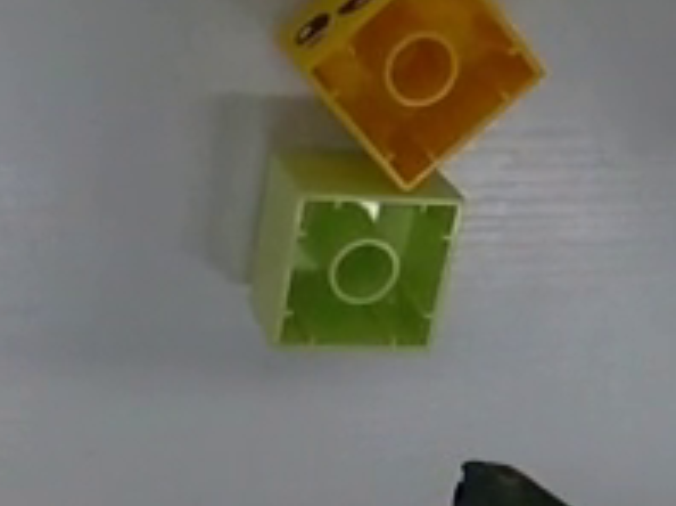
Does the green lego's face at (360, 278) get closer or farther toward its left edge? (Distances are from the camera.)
closer

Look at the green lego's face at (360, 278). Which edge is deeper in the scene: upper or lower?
the lower edge

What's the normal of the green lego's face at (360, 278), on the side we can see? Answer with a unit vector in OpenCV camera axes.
(0.28, 0.34, -0.90)

